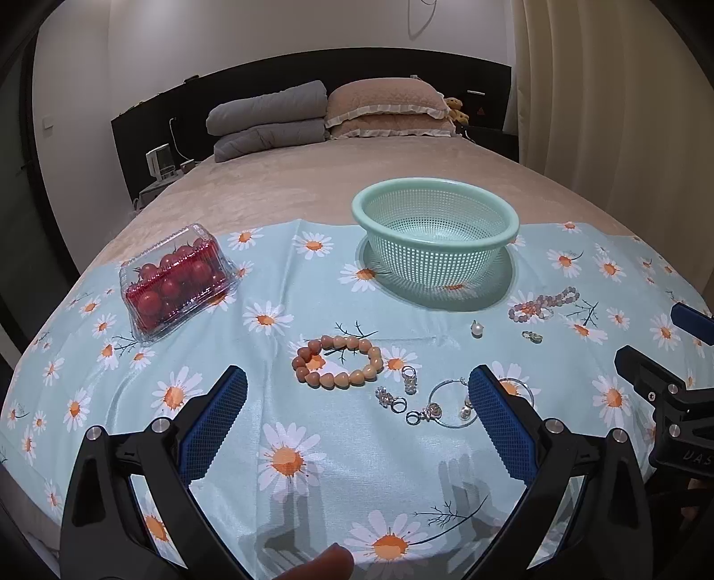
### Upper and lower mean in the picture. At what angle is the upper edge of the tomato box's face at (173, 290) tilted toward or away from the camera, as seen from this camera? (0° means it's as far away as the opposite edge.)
6° toward.

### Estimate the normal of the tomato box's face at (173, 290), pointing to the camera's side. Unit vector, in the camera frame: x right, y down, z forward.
x=0.61, y=0.11, z=-0.78

